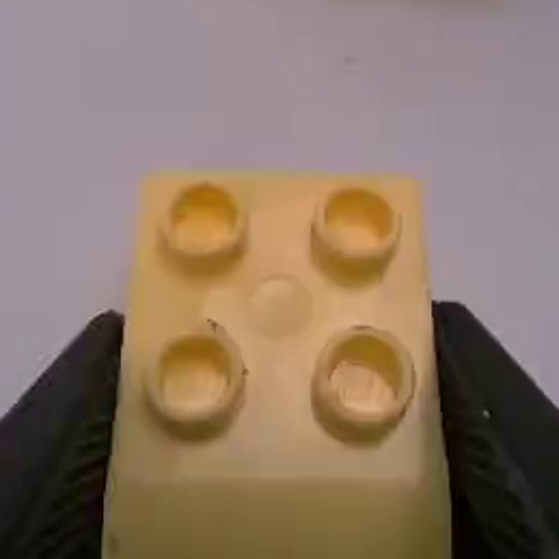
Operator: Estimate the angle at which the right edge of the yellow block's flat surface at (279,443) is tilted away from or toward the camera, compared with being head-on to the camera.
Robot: 0°
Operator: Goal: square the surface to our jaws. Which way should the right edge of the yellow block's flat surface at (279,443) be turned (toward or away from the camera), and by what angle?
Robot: 0°
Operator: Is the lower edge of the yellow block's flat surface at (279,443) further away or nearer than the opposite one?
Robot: Nearer
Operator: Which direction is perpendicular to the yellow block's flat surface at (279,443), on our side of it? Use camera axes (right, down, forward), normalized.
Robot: x=0.00, y=-0.33, z=-0.94
